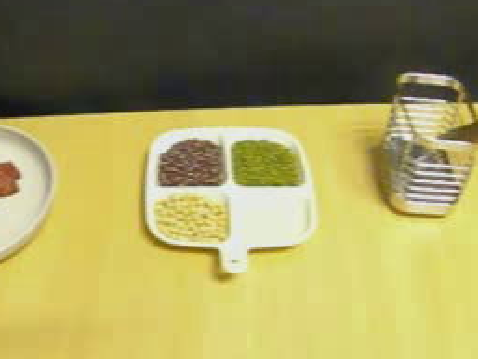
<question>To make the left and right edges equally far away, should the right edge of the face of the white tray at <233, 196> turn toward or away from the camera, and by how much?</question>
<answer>turn it toward the camera by 3°</answer>
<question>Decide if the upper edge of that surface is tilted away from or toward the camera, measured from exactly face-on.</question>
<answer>away from the camera</answer>
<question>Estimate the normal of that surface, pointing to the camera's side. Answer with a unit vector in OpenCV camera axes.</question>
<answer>x=0.04, y=-0.69, z=-0.72</answer>
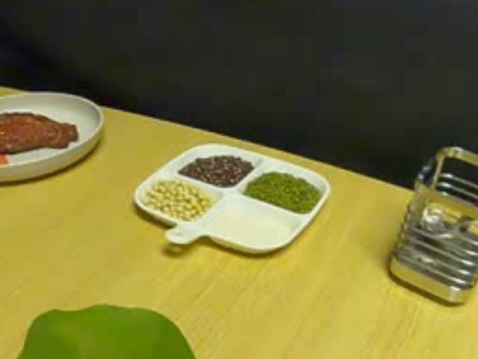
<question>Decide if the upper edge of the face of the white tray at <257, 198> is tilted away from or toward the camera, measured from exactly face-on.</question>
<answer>away from the camera</answer>
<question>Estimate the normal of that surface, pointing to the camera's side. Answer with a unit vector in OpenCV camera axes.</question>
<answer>x=0.04, y=-0.84, z=-0.54</answer>
